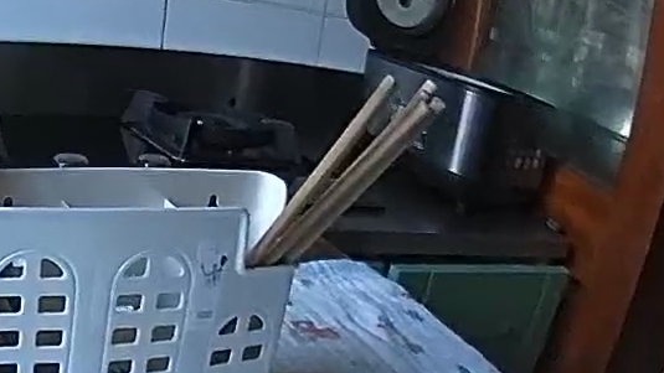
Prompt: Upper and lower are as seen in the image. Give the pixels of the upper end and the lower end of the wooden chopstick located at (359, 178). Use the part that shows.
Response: (435, 95) and (281, 261)

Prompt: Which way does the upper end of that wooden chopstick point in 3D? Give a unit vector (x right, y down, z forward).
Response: (0.62, -0.66, -0.42)

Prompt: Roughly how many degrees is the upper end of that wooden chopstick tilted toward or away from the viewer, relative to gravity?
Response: 14 degrees toward the viewer

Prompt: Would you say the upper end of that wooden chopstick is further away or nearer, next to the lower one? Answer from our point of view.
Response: nearer

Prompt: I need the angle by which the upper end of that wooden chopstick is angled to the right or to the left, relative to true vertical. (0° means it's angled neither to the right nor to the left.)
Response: 29 degrees to the right

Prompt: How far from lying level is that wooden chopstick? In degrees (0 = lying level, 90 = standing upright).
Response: 59 degrees

